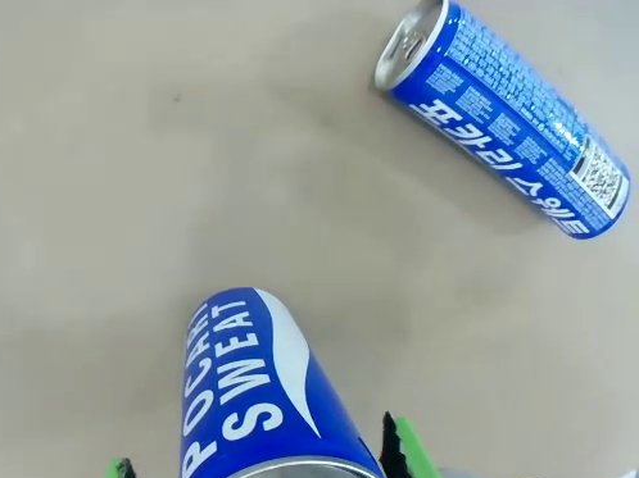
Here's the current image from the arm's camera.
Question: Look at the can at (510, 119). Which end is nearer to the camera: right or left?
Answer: left

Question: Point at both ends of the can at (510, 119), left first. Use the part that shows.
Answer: (395, 31) and (613, 224)

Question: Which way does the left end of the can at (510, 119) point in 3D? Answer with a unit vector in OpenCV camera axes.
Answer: [-0.84, -0.45, -0.30]

